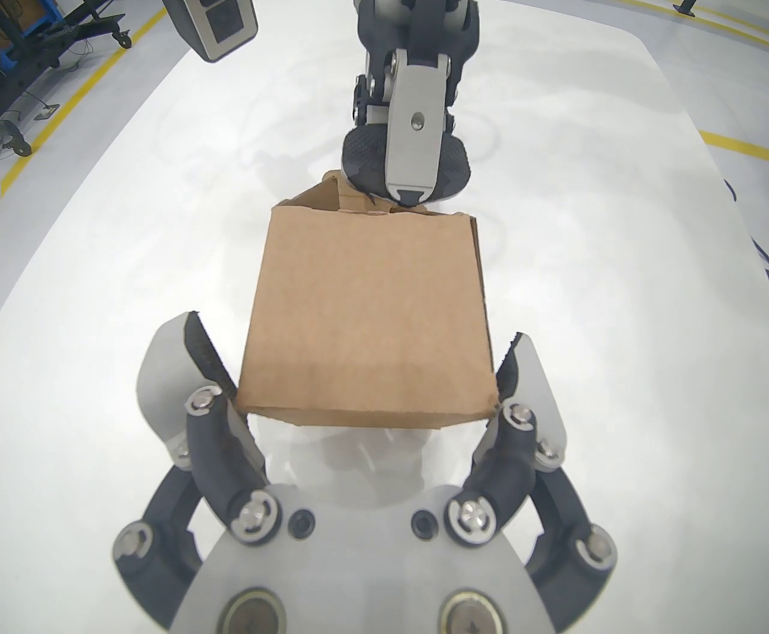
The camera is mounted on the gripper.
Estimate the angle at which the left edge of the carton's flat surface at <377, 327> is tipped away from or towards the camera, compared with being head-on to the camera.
Towards by 4 degrees

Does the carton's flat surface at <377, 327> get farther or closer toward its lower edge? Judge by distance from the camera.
Closer

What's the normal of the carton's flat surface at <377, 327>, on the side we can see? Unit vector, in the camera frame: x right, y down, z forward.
[0.08, -0.43, -0.90]

